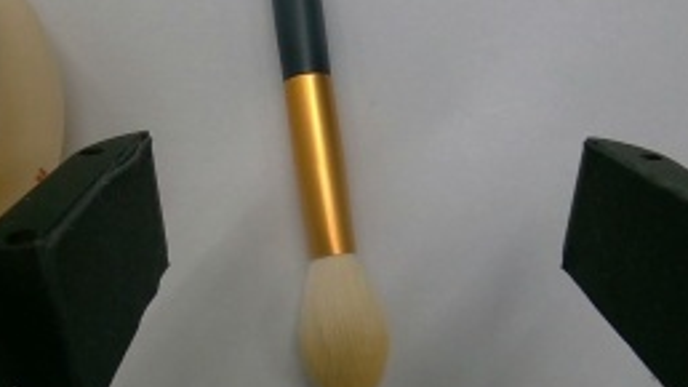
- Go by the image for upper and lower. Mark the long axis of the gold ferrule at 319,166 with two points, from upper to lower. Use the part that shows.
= 305,74 and 333,255
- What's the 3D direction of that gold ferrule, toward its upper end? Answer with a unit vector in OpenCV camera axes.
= x=-0.15, y=-0.98, z=0.08
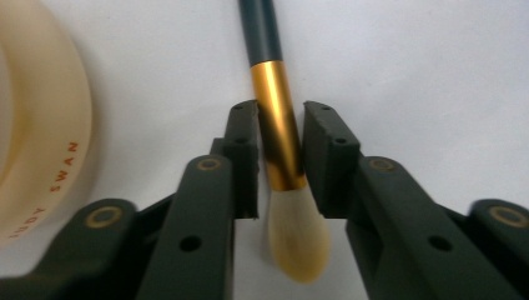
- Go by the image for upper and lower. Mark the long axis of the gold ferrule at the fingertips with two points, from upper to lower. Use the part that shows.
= 267,61 and 288,190
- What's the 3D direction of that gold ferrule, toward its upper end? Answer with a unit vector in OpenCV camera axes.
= x=-0.17, y=-0.98, z=-0.11
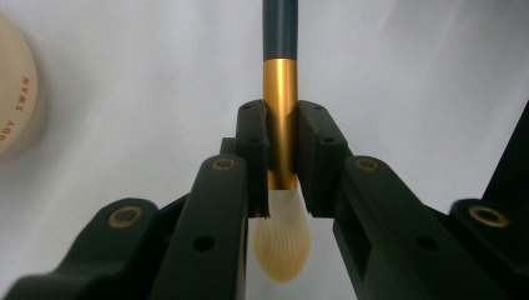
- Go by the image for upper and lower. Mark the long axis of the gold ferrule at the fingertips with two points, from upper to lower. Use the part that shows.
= 282,59 and 282,189
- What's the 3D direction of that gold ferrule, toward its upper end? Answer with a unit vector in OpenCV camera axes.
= x=0.00, y=-1.00, z=-0.06
